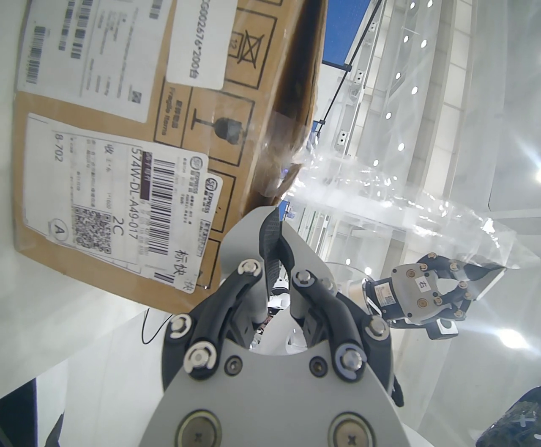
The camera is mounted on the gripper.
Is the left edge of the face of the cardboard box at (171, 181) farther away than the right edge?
Yes.
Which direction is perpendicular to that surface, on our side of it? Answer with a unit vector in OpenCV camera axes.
[-0.08, 0.23, -0.97]
